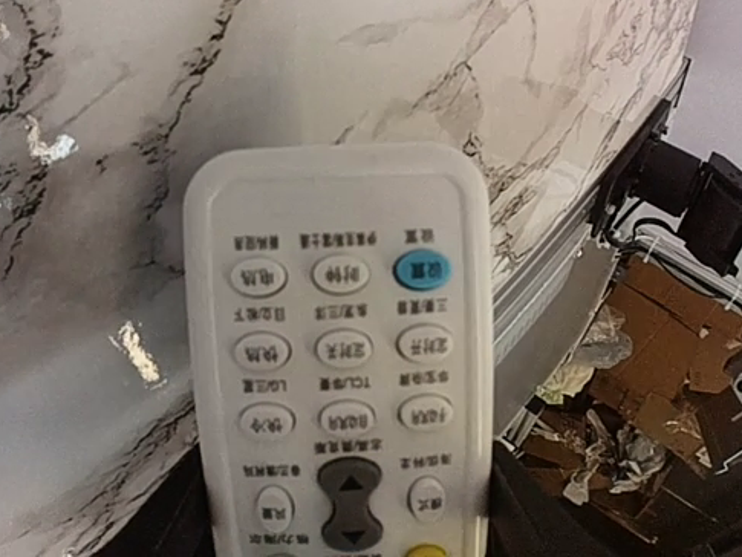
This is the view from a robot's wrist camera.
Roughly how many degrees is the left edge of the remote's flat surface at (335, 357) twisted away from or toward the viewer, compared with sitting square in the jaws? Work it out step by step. Normal (right, down, forward): (0.13, 0.05, -0.99)
Line between the fingertips: (1.00, -0.02, 0.03)
Result: toward by 5 degrees
